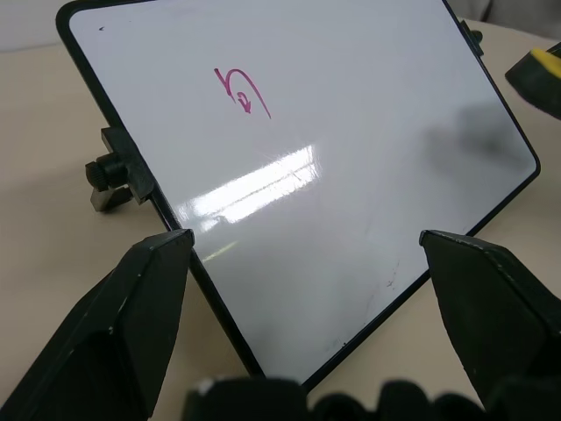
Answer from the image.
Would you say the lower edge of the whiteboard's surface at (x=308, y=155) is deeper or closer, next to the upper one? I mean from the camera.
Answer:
Closer.
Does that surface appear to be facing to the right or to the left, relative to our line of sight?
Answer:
Right.
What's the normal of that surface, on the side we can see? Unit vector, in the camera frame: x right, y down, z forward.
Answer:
[0.41, -0.25, -0.88]
